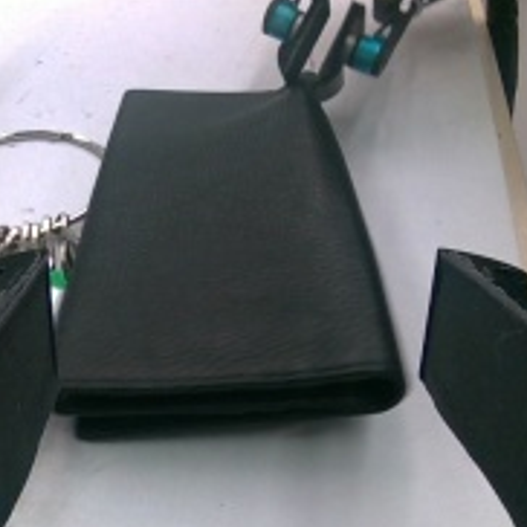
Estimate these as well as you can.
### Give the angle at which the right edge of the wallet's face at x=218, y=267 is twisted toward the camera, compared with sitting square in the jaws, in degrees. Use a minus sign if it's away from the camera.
6

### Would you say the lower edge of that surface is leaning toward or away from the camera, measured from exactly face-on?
toward

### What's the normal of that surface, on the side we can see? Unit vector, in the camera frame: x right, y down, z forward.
x=-0.03, y=-0.75, z=-0.66

